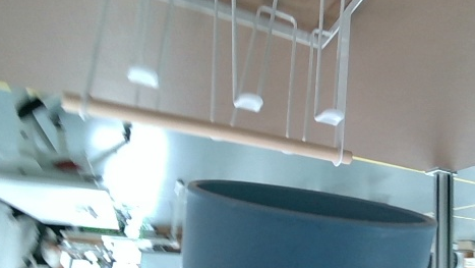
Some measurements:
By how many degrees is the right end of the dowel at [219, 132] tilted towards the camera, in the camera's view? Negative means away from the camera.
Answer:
-10
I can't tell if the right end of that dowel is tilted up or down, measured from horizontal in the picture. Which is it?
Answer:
down
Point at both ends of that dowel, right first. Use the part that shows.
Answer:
[353, 159] and [60, 99]
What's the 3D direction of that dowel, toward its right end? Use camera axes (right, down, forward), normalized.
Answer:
x=0.96, y=0.18, z=0.19
